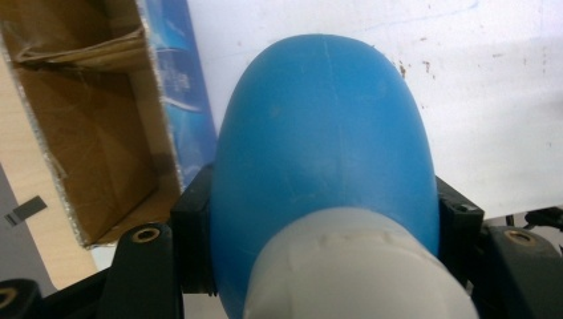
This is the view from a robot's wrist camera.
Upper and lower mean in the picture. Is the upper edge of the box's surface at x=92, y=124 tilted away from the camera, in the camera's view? yes
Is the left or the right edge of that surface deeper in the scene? right
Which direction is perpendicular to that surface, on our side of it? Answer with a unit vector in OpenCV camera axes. x=0.98, y=-0.18, z=-0.03
